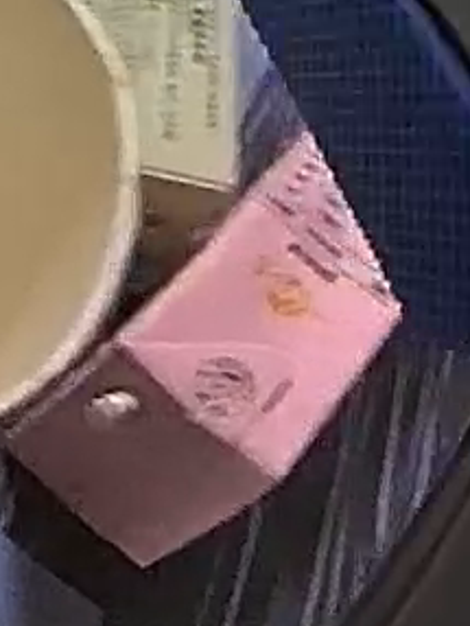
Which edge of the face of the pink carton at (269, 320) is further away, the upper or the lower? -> the upper edge
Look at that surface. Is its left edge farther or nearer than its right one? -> nearer
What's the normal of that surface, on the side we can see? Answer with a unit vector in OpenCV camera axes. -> (0.46, -0.40, -0.79)
